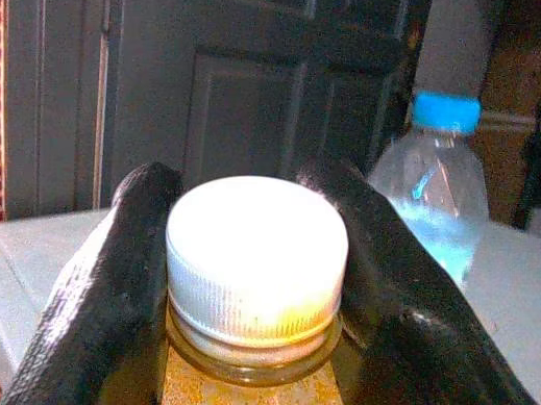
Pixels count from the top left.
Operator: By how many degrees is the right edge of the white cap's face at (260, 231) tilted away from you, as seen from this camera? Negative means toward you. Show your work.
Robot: Normal (right, down, forward): (0.05, -0.81, -0.58)
Result: 4
